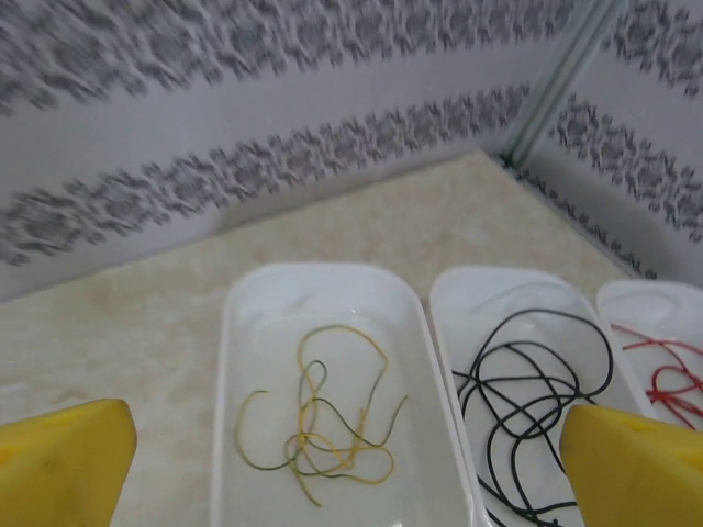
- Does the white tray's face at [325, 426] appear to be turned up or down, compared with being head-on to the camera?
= up
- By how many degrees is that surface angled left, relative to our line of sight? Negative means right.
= -8
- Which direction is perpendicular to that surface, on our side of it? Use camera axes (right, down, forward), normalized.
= [0.19, -0.62, -0.76]
